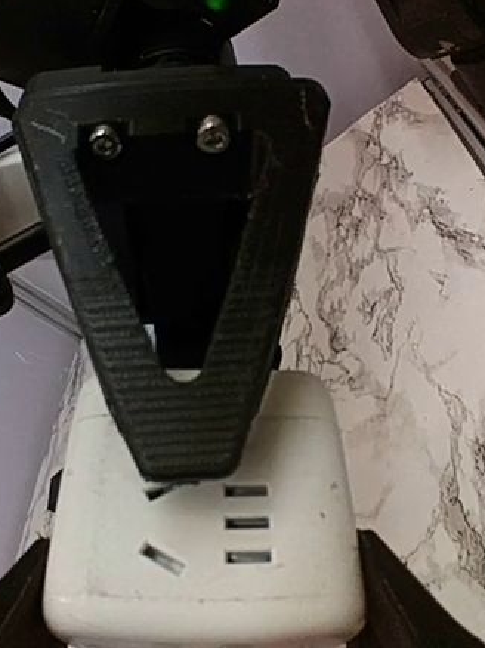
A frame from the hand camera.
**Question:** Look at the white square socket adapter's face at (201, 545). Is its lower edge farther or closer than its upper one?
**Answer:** closer

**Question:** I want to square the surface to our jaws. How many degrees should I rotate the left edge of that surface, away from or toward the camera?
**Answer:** turn it away from the camera by 1 deg

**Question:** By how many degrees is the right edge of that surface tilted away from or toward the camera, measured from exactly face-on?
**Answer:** 0 deg

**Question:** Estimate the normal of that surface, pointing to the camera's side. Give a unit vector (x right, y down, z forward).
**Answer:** [0.05, -0.67, -0.74]

